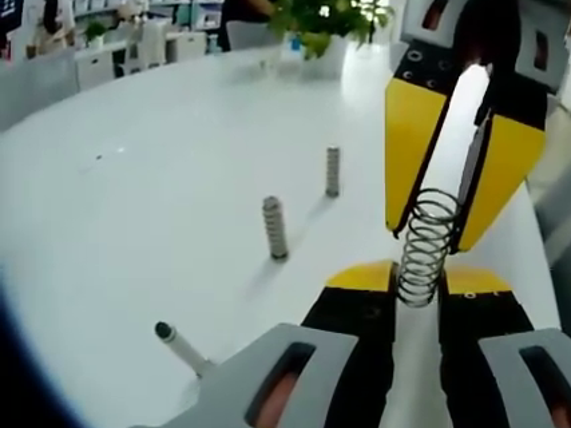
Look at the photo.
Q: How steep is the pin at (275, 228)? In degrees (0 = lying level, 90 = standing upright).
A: 88 degrees
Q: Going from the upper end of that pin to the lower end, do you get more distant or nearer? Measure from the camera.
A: more distant
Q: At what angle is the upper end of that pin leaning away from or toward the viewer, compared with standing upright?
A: 1 degree toward the viewer
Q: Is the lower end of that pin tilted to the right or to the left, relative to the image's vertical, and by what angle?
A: 9 degrees to the right
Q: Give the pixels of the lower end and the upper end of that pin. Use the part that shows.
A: (280, 260) and (270, 197)
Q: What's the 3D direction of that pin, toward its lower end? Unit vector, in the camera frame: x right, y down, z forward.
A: (0.06, 0.77, 0.64)
